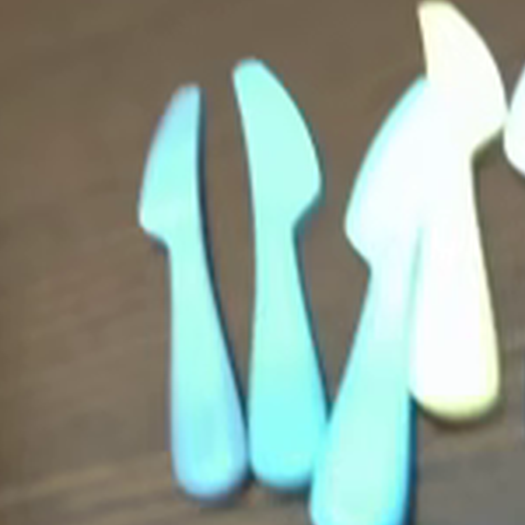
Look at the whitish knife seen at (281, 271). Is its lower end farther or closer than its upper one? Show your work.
Ends: lower (286, 488); upper (275, 59)
Axis, upper to lower (right, down, forward): (0.00, 0.74, -0.67)
Result: Closer
